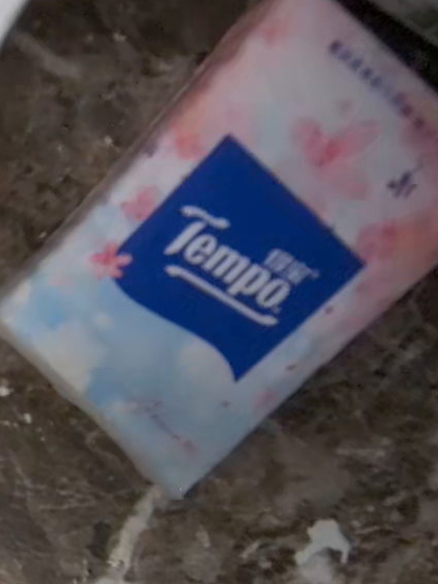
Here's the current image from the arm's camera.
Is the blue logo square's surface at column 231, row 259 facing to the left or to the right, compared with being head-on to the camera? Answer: right
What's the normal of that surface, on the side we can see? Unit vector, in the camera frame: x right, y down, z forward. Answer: [0.36, 0.06, -0.93]
